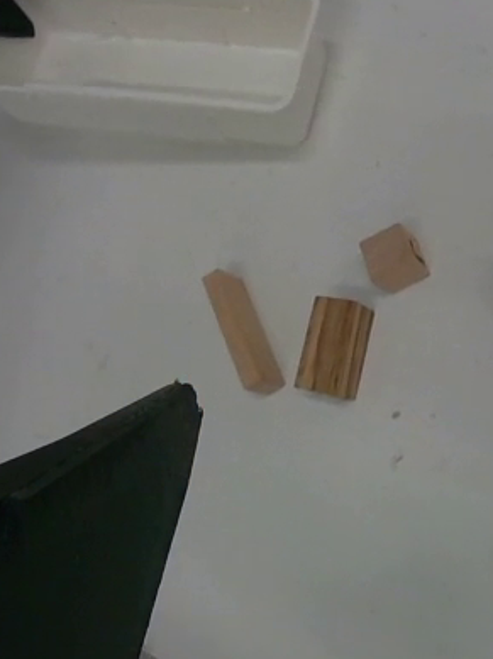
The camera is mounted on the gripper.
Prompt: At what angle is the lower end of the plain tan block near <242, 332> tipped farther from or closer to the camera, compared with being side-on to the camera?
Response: 23 degrees closer to the camera.

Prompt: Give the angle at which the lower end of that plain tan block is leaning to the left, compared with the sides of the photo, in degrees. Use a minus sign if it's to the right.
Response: -22

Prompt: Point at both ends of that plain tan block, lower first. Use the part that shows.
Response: <267, 394> and <217, 270>

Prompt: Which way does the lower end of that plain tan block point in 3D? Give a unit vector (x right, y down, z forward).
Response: x=0.34, y=0.86, z=-0.38

